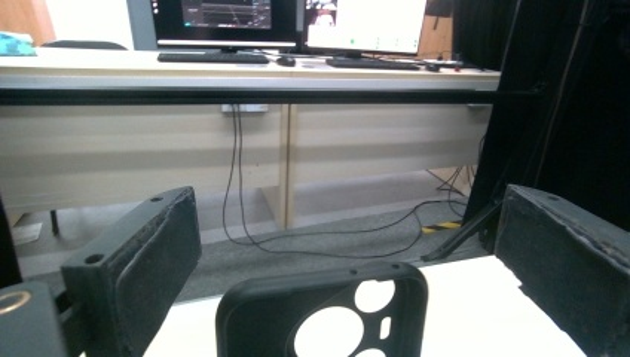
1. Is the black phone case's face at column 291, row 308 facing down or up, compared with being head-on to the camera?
down
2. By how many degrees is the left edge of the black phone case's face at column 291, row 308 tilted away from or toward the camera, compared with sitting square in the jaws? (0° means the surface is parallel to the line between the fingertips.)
19° toward
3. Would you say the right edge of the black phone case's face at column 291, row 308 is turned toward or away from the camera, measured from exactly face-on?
away
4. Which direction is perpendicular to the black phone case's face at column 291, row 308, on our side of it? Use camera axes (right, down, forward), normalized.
(0.32, 0.28, -0.91)
